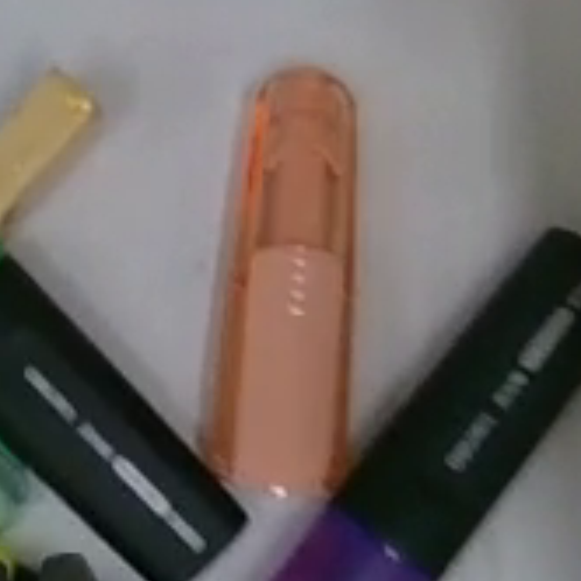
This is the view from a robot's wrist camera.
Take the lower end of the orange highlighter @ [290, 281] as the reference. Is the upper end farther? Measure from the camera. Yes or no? yes
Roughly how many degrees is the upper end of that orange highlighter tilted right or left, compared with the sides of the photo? right by 4 degrees
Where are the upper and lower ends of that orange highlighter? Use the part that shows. [304, 67] and [275, 490]
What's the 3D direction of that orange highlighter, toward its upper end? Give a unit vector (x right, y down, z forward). [0.06, -0.98, 0.16]
